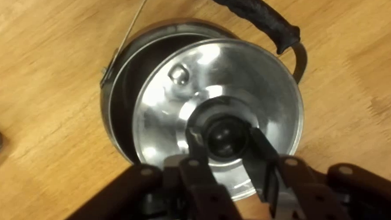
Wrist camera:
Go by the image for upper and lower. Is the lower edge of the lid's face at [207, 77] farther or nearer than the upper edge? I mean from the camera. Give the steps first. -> Normal (right, down, forward): x=0.14, y=0.27, z=-0.95
Result: farther
